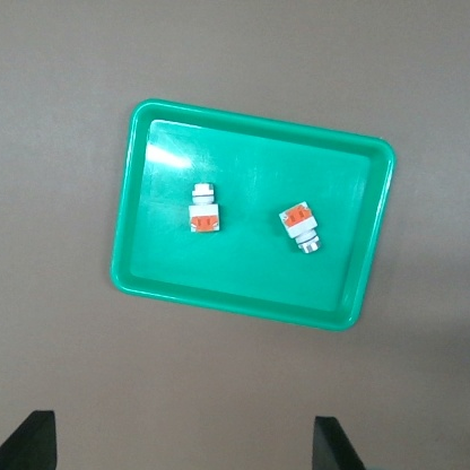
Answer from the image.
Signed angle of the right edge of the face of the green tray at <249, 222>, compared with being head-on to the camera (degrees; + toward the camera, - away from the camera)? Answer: -3
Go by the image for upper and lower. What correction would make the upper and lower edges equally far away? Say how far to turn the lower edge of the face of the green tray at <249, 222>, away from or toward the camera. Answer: Turn it toward the camera by 4°
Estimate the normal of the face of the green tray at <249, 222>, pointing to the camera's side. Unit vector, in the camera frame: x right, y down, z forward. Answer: (0.02, 0.10, -1.00)
